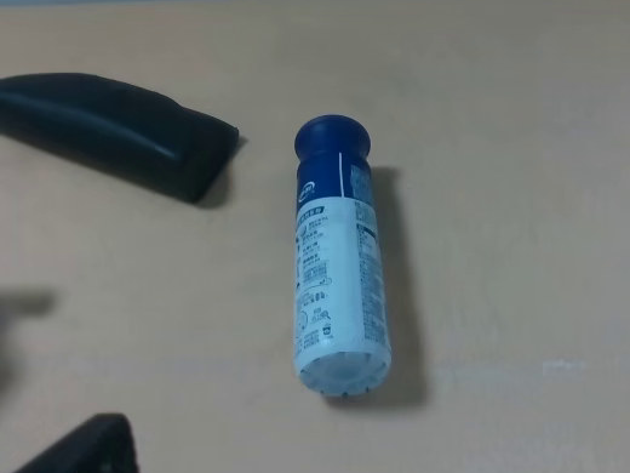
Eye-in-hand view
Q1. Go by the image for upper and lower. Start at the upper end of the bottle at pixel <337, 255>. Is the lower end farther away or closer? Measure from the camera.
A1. closer

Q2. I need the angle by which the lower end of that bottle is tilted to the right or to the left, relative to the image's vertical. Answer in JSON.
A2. {"direction": "right", "degrees": 3}

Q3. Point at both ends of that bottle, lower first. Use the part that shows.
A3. <345, 396> and <329, 115>

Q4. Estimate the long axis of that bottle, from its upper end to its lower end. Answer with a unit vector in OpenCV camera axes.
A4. (0.02, 0.77, -0.64)

